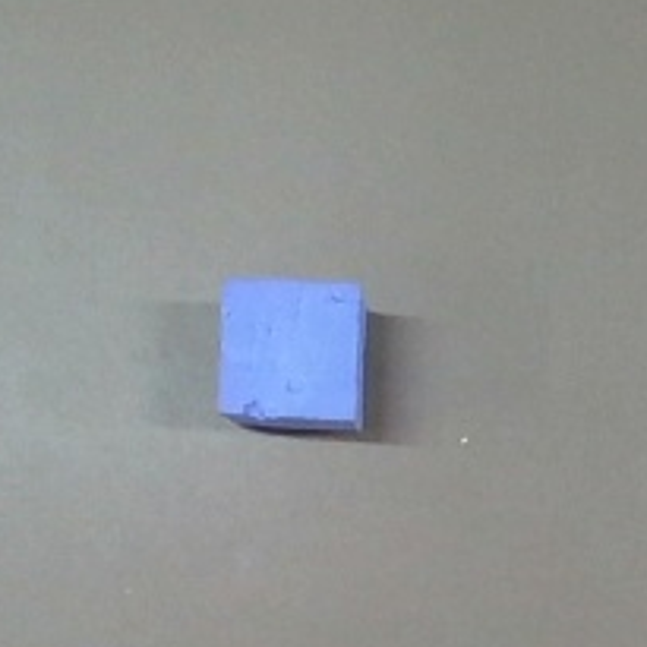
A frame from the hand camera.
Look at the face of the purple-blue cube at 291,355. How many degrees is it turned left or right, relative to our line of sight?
left by 5 degrees

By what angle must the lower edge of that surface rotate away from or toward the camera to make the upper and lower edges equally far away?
turn it away from the camera by 7 degrees

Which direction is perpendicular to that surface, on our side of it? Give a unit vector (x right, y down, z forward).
[-0.06, -0.15, -0.99]

